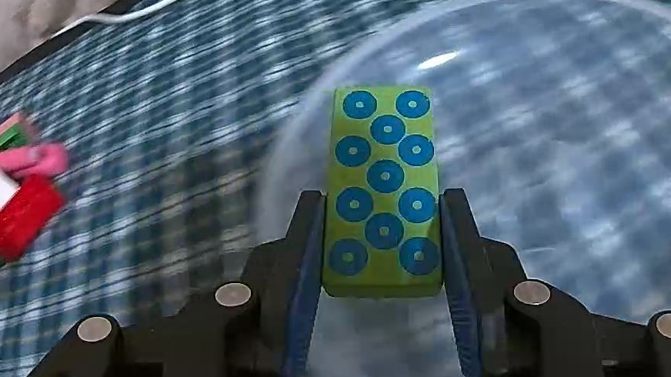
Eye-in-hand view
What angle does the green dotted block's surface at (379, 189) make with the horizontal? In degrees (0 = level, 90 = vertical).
18°.
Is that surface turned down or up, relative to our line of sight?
Up.
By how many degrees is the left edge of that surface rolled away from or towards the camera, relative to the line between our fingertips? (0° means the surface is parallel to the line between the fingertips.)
Away from the camera by 1°.
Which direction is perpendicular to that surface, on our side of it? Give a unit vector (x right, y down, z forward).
[-0.12, -0.41, -0.90]
